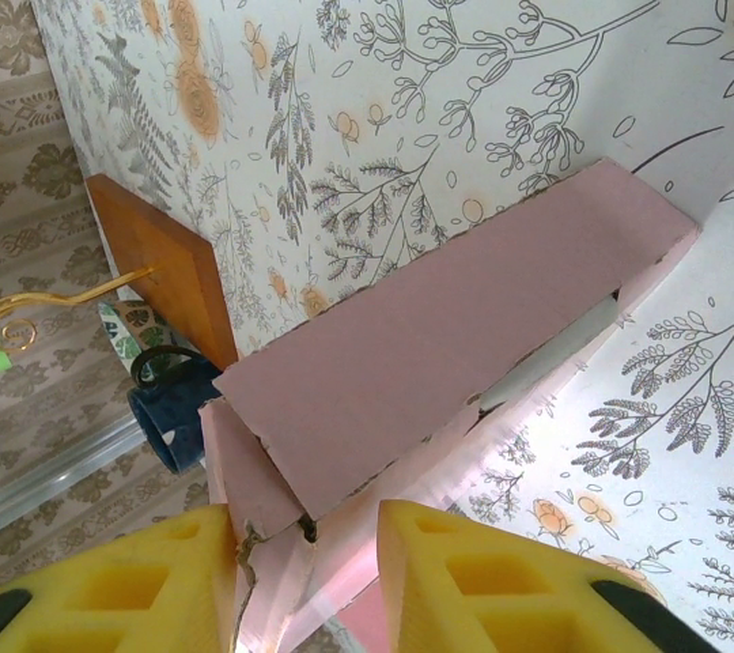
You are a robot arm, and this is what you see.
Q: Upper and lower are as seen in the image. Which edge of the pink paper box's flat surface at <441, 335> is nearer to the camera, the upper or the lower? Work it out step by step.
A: Normal (right, down, forward): (0.23, -0.56, -0.79)
Result: The lower edge.
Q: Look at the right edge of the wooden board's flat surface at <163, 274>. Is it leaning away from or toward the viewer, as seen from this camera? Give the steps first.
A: Normal (right, down, forward): (-0.70, 0.46, -0.54)
Result: Toward the viewer.
